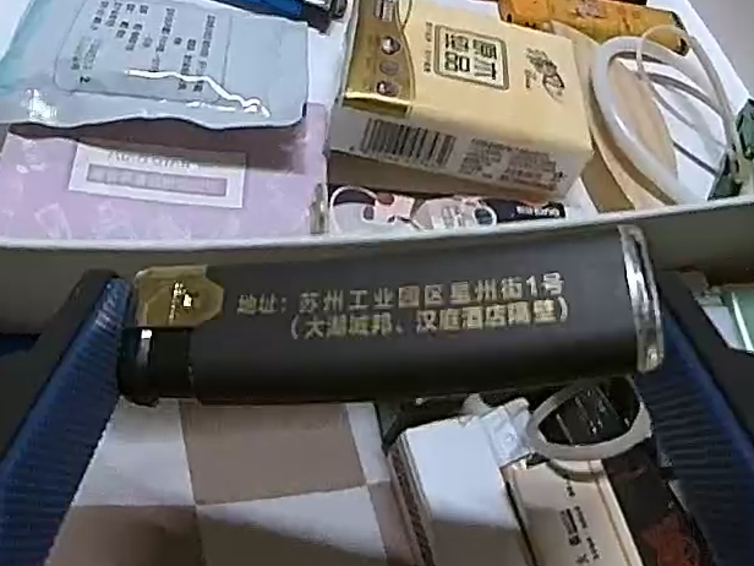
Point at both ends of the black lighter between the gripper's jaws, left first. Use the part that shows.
(x=118, y=344) and (x=656, y=288)
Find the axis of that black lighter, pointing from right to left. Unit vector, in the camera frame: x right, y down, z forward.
x=-0.99, y=0.11, z=0.08
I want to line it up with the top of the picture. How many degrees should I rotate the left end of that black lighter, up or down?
Turn it up by 6 degrees
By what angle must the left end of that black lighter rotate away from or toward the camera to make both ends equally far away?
Turn it toward the camera by 5 degrees
